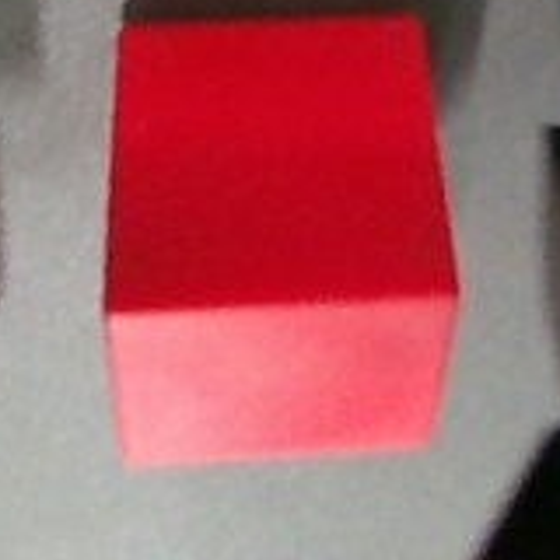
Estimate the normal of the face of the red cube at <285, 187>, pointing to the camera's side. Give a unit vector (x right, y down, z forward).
x=0.01, y=-0.51, z=-0.86
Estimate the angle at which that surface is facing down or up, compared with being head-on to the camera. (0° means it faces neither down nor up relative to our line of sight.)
34 deg up
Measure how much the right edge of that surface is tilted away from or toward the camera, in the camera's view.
1 deg away from the camera
